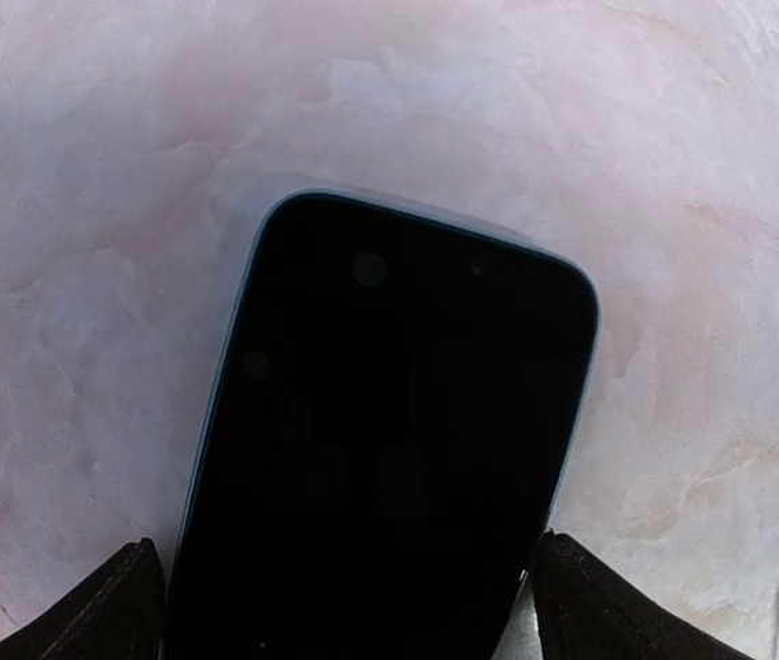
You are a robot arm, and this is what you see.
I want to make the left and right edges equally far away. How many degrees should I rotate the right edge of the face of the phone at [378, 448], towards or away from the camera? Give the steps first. Normal (right, down, forward): x=0.10, y=-0.07, z=-0.99
Result: turn it towards the camera by 4 deg
